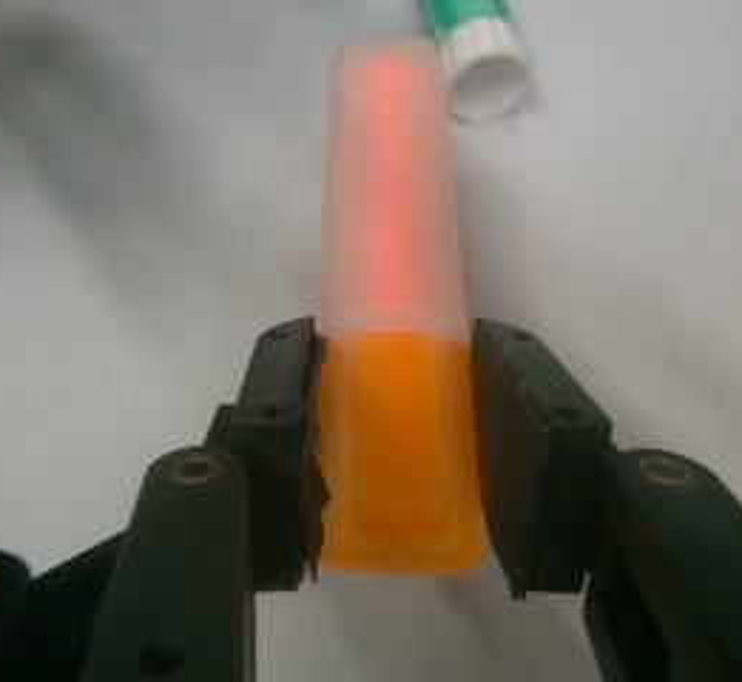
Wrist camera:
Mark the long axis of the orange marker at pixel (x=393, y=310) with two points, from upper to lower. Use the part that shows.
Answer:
(x=382, y=38) and (x=404, y=572)
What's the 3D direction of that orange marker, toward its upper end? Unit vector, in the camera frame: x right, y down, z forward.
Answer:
(-0.02, -0.87, 0.49)
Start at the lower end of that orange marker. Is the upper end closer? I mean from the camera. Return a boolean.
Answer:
False
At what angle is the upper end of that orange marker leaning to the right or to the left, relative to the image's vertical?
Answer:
2° left.
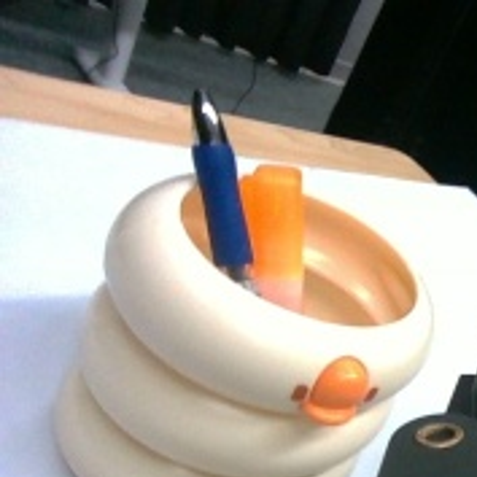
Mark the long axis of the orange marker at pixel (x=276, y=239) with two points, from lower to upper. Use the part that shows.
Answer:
(x=278, y=311) and (x=274, y=165)
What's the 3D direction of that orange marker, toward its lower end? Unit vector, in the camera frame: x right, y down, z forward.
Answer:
(0.01, 0.97, 0.23)
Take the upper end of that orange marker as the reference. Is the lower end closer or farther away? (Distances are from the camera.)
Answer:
Farther away.
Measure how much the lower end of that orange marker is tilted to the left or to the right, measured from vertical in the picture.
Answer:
2° right.
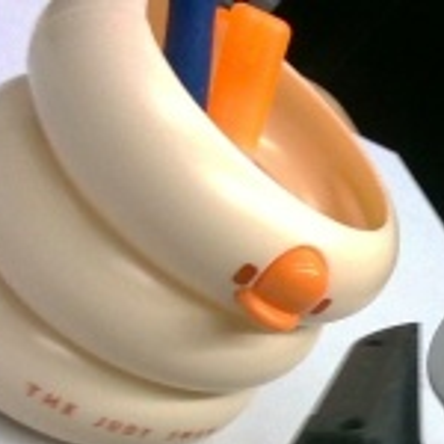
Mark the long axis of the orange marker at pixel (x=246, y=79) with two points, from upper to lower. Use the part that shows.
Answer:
(x=262, y=9) and (x=231, y=145)
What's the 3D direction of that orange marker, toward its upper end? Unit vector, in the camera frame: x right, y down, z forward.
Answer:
(0.23, -0.92, -0.30)
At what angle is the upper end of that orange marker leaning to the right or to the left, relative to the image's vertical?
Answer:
13° right.
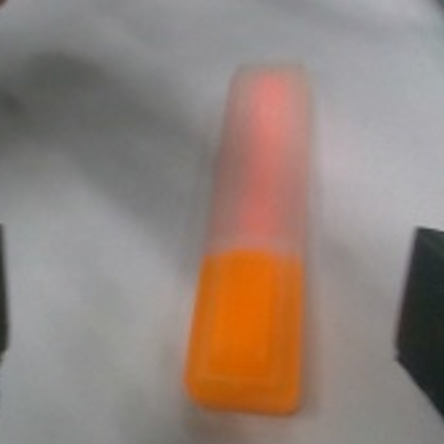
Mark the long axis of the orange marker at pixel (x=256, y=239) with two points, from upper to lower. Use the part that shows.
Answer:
(x=277, y=66) and (x=235, y=411)
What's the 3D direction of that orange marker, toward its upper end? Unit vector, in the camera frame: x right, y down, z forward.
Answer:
(0.13, -0.77, 0.63)
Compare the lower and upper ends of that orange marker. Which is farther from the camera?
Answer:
Upper.
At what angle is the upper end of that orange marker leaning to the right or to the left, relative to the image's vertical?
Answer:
7° right.
